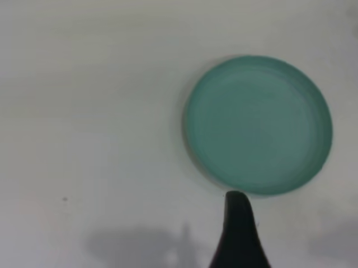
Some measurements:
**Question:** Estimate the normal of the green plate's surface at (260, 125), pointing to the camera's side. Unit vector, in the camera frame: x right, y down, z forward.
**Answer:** [0.06, -0.30, -0.95]

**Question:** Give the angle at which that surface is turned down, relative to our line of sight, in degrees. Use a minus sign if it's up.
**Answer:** -20

